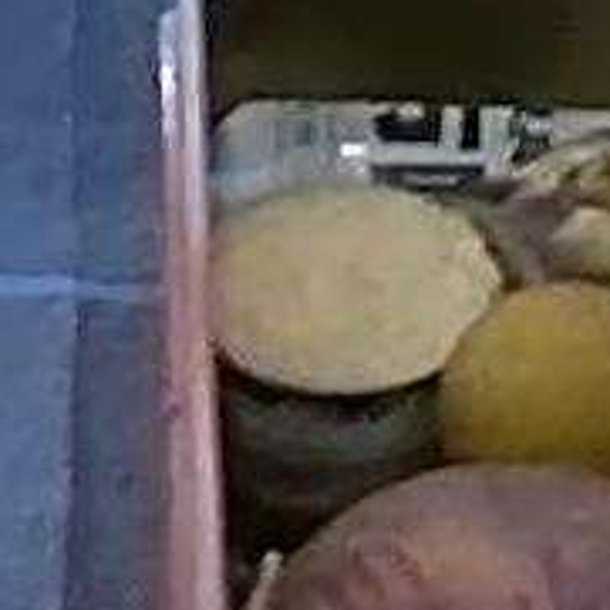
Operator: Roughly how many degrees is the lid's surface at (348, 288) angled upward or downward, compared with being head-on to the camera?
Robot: up by 44 degrees
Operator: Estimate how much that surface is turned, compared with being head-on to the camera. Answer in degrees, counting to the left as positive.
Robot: -6
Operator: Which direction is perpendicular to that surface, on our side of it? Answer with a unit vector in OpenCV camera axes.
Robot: [0.06, -0.69, -0.72]
